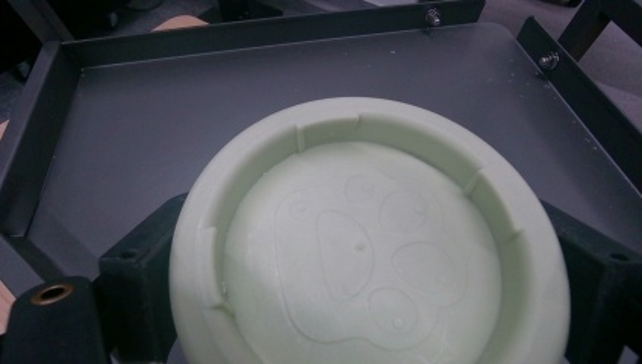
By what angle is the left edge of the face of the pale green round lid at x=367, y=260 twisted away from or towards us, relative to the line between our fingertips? 1° towards us.
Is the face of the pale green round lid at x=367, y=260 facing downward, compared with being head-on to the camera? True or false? False.
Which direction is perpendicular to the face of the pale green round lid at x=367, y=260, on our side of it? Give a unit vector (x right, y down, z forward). x=0.03, y=-0.52, z=-0.86
